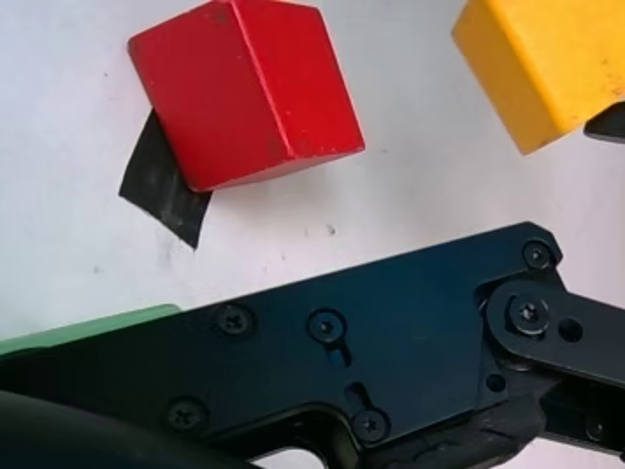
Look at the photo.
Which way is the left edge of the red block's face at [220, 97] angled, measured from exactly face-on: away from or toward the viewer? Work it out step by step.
Normal (right, down, forward): (-0.58, 0.26, -0.77)
Result: Away
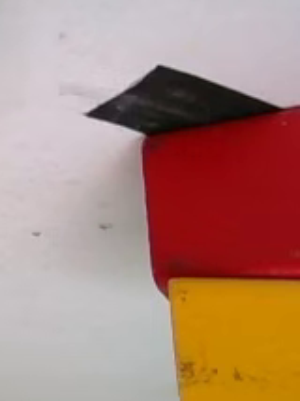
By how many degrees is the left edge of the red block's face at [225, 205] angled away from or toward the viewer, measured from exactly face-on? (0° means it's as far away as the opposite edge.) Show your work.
Normal (right, down, forward): (-0.20, -0.46, -0.87)
Result: 9 degrees away
